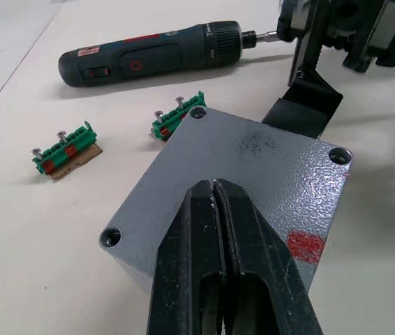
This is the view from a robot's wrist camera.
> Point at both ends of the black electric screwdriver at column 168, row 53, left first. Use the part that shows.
column 61, row 75 and column 277, row 32
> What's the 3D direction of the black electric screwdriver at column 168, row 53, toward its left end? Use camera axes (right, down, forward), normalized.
x=-0.98, y=0.17, z=0.01
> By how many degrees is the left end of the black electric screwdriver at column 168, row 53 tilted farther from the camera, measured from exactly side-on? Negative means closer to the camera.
2
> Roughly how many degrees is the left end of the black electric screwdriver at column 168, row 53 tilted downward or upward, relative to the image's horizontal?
11° down.
